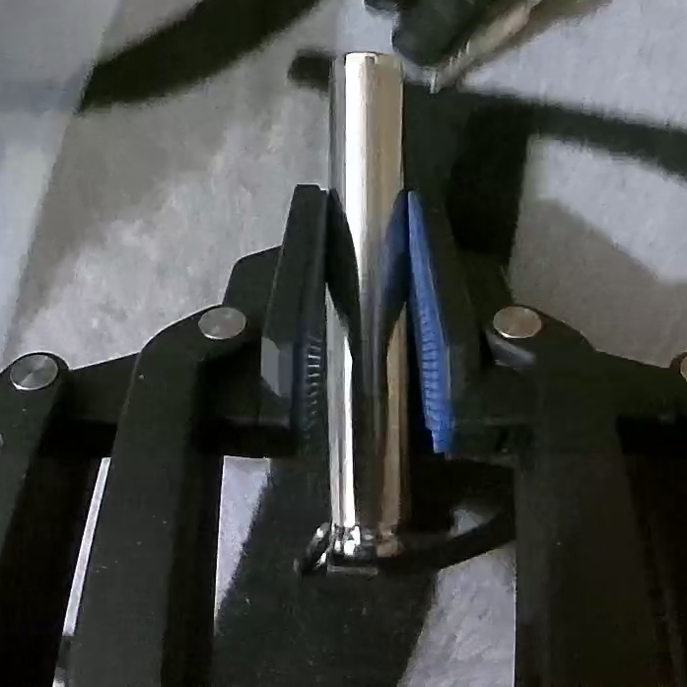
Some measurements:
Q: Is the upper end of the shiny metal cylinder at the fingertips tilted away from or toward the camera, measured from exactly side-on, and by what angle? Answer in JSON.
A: {"direction": "none", "degrees": 0}
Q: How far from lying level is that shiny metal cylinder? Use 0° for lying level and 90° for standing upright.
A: 16 deg
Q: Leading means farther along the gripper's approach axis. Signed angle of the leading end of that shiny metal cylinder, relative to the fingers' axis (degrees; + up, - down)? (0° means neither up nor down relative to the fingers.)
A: 52
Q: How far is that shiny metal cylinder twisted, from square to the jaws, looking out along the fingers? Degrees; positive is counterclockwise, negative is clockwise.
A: 1
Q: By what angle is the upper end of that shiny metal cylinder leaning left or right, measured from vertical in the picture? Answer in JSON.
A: {"direction": "none", "degrees": 0}
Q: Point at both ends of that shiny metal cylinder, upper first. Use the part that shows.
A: (364, 53) and (368, 560)
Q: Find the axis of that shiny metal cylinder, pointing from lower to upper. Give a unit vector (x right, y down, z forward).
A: [0.00, -1.00, -0.06]
